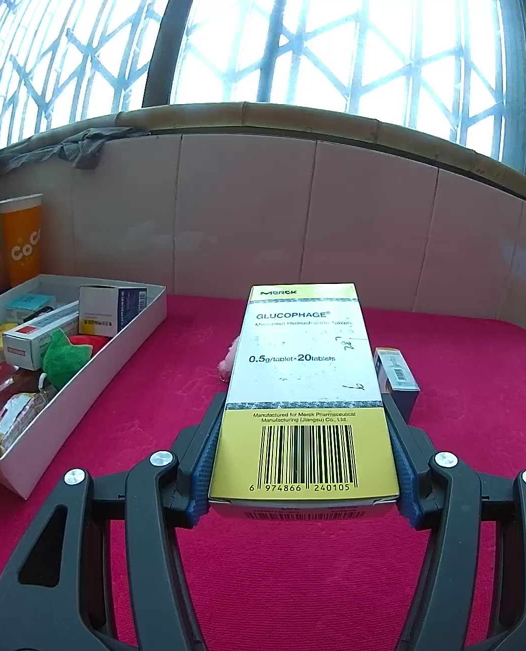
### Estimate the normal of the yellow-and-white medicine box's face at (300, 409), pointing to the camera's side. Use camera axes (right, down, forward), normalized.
(-0.12, -0.76, -0.64)

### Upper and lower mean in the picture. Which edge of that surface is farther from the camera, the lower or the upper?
upper

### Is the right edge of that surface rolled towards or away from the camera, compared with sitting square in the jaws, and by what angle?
2° towards

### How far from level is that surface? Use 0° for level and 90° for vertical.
17°

